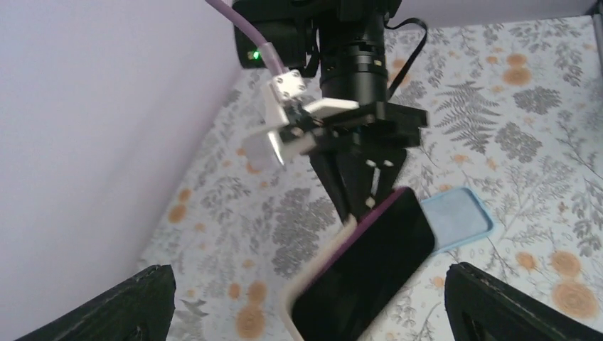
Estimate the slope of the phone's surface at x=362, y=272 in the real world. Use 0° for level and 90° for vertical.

53 degrees.

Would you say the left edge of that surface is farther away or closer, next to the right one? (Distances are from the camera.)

Closer.

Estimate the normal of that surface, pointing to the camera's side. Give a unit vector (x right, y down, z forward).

x=0.47, y=-0.09, z=-0.88

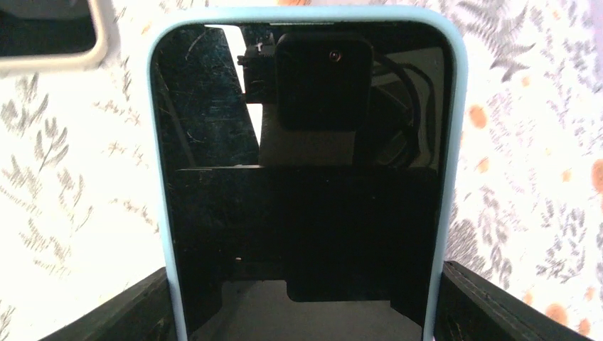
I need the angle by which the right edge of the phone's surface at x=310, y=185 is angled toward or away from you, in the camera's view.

0 degrees.

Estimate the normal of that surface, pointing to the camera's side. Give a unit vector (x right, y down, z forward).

x=-0.02, y=0.24, z=-0.97

